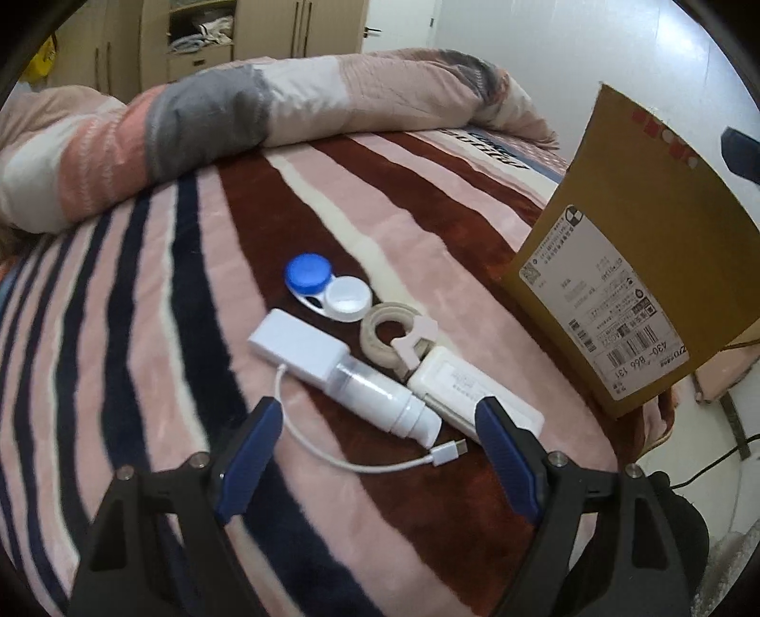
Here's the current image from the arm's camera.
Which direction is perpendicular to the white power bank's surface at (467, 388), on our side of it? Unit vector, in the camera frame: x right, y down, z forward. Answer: (0.15, -0.63, -0.77)
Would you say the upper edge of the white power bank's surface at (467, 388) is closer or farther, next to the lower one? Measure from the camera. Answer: Farther.
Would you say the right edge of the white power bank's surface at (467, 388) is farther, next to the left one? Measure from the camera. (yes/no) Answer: Yes.
